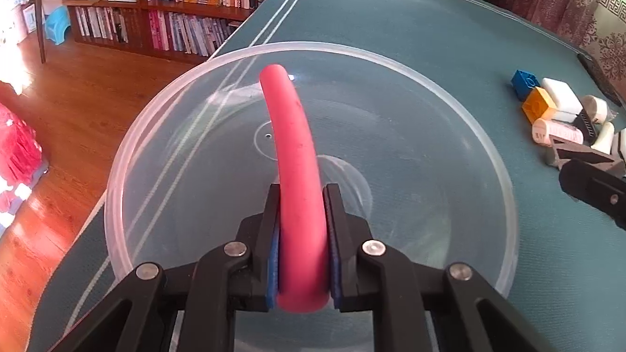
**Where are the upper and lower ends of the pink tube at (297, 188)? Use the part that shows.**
(283, 63) and (313, 311)

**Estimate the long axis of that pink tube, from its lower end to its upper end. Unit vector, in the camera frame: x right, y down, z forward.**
x=-0.14, y=-0.87, z=0.47

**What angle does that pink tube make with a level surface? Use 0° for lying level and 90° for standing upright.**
3 degrees

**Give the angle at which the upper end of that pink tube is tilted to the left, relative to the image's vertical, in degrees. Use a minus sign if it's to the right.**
7

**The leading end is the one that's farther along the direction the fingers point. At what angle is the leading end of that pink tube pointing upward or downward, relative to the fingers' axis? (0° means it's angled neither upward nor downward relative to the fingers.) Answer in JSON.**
{"direction": "up", "degrees": 35}

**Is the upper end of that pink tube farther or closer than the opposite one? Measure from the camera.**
farther

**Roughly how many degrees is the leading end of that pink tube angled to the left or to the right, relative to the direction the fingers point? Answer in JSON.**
{"direction": "left", "degrees": 8}

